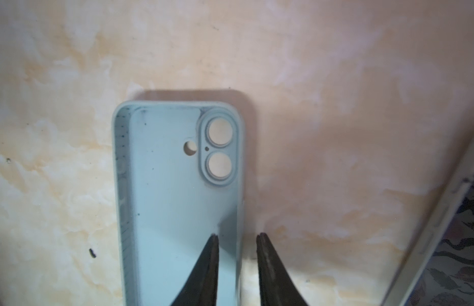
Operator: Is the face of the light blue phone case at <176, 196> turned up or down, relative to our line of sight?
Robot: down
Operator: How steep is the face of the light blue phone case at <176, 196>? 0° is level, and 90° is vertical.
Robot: 2°
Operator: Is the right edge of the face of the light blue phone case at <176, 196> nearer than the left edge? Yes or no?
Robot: yes
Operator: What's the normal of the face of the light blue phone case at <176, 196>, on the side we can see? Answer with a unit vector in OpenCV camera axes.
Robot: x=-0.13, y=0.17, z=-0.98
